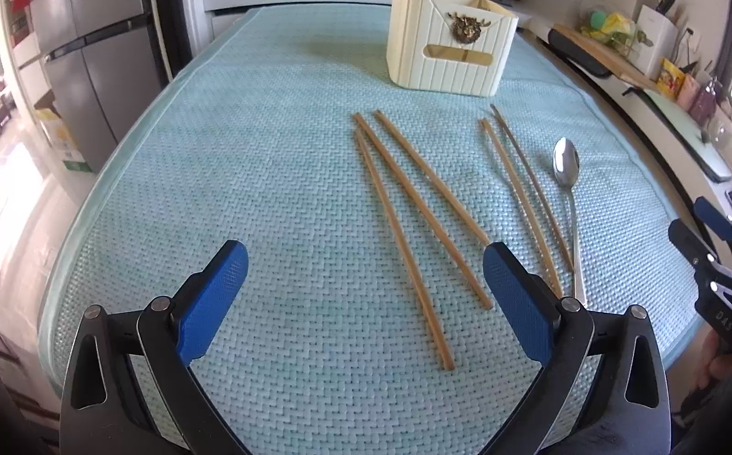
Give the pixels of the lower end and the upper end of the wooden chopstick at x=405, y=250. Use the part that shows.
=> x=452, y=369 and x=356, y=129
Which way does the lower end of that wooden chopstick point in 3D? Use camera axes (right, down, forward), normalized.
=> x=0.26, y=0.81, z=-0.53
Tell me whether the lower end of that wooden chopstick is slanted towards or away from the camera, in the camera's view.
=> towards the camera
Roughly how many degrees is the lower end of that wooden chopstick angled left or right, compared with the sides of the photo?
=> 22 degrees right
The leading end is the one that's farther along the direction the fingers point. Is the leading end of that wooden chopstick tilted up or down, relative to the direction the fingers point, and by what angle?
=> 28 degrees up
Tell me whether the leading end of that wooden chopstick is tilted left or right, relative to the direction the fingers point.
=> left
